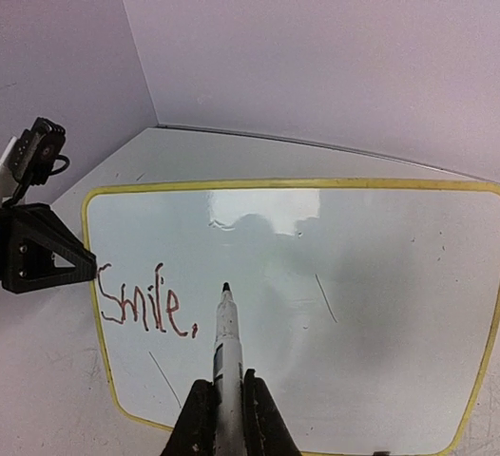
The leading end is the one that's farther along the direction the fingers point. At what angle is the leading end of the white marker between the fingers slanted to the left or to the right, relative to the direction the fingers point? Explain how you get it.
Ends: upper (227, 282); lower (229, 455)
Axis, lower to upper (right, down, forward): [-0.07, -0.27, 0.96]
Fingers: [-0.07, -0.44, 0.90]
Result: 0°

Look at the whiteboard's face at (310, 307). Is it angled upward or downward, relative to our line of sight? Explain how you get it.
Normal (right, down, forward): [-0.25, 0.15, -0.95]
Result: down

